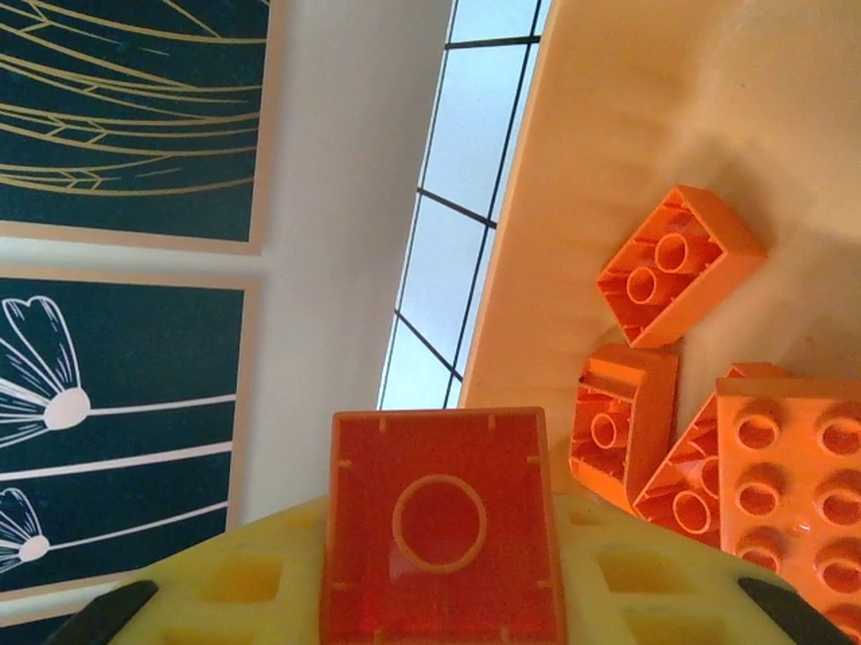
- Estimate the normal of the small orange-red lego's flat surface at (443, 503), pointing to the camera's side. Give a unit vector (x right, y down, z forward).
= [-0.05, -0.36, -0.93]
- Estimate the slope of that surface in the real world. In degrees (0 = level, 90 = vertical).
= 62°
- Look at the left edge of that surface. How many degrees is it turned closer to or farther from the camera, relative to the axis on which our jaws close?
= farther by 2°
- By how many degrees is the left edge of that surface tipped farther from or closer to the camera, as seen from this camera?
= farther by 1°
